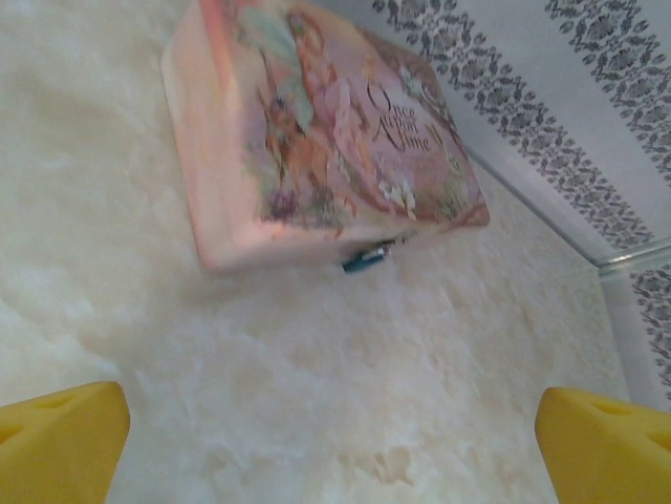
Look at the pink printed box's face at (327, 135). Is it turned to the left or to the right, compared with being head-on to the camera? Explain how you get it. Normal (right, down, forward): [0.65, -0.33, -0.68]
Result: Right.
